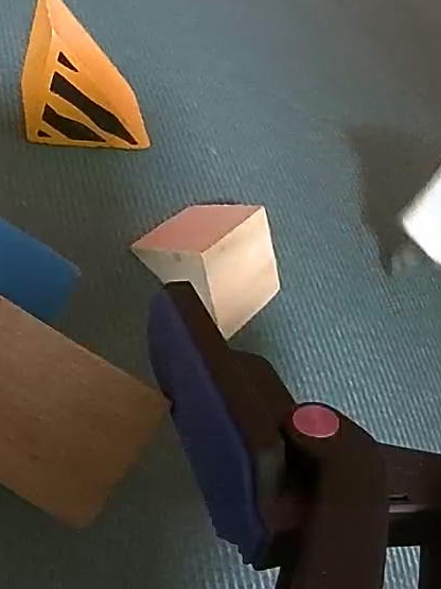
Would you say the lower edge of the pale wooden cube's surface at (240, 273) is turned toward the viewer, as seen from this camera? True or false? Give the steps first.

Normal (right, down, forward): [0.77, 0.17, -0.62]
Result: False

